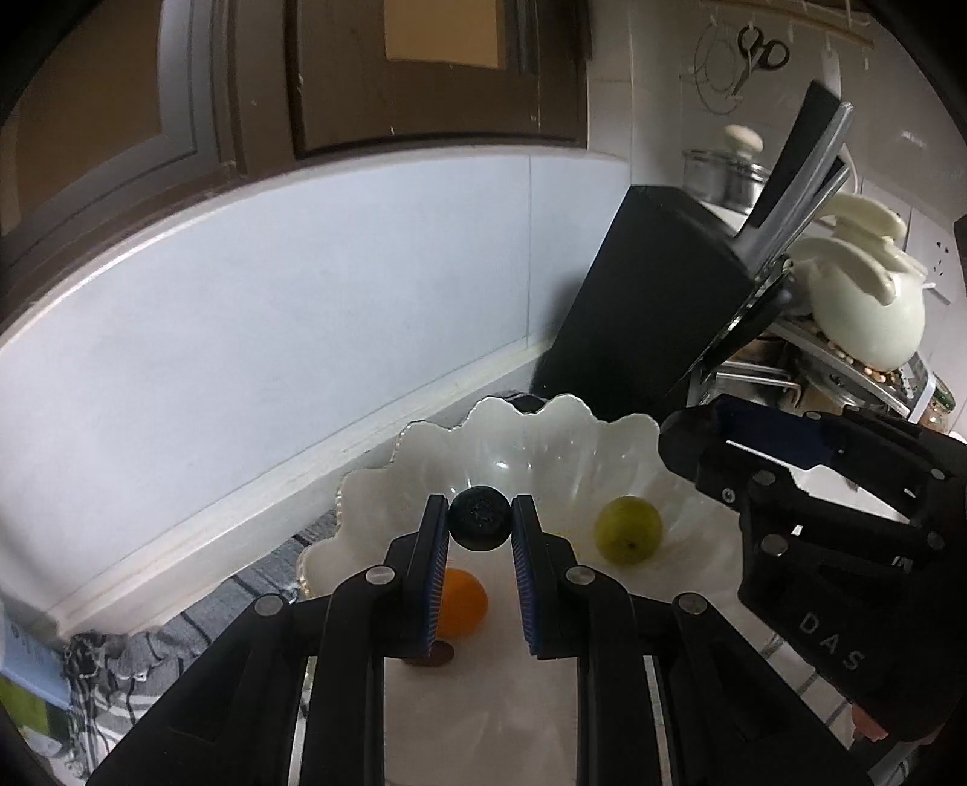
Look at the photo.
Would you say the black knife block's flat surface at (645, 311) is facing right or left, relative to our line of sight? Left.
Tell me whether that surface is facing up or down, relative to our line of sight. Down.
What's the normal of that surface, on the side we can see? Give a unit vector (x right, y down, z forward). [-0.77, 0.38, -0.50]
